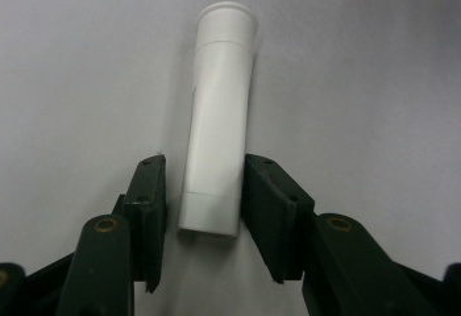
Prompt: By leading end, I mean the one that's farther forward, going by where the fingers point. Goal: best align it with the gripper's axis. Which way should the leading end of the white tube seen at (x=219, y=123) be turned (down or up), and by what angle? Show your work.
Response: Ends: upper (x=231, y=1); lower (x=208, y=232)
Axis, lower to upper (right, down, forward): x=0.08, y=-0.94, z=0.33
Fingers: x=-0.16, y=-0.30, z=0.94
Result: Turn it 54 degrees down.

